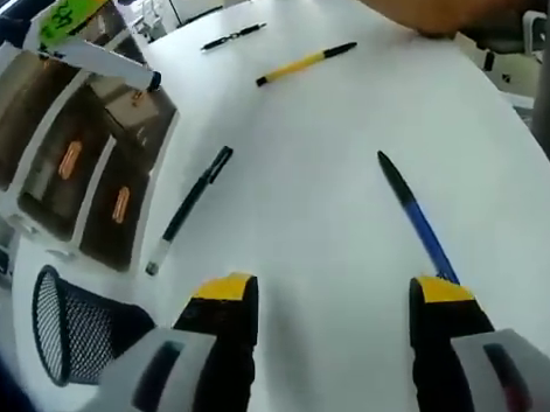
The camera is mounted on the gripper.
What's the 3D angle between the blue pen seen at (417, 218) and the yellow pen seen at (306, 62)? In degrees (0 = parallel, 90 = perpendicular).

83°

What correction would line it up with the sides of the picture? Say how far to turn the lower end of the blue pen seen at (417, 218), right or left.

turn it left by 29°

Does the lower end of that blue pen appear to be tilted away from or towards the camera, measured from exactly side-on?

towards the camera

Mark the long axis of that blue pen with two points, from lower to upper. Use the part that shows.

(453, 286) and (378, 151)

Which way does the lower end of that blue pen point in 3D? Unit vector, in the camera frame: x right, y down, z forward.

[0.20, 0.84, -0.51]

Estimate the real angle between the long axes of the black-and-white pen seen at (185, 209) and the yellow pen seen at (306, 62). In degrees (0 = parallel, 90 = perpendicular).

38°

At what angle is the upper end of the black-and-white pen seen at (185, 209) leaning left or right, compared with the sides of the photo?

right by 33°

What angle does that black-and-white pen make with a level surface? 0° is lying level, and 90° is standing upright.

1°

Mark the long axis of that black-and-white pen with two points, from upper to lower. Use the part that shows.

(229, 147) and (148, 273)

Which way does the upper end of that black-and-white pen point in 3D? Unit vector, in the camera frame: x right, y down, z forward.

[0.52, -0.83, 0.21]

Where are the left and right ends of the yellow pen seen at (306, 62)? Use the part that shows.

(256, 84) and (357, 43)

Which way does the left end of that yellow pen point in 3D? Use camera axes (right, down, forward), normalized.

[-0.88, 0.44, 0.15]

